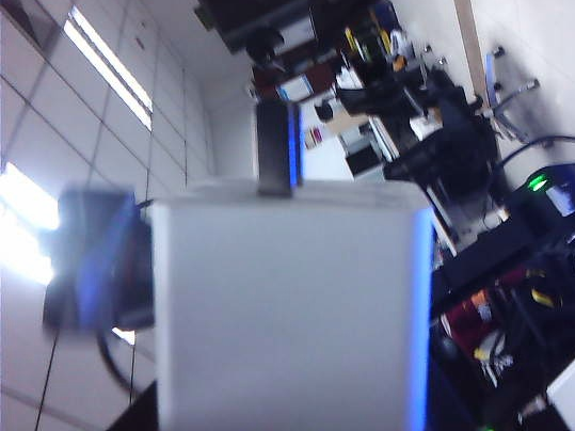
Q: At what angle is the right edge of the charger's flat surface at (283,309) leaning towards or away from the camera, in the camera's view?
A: 10° towards the camera
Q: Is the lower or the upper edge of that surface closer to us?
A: the upper edge
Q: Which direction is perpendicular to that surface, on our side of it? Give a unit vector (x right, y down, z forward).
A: [-0.17, 0.17, -0.97]
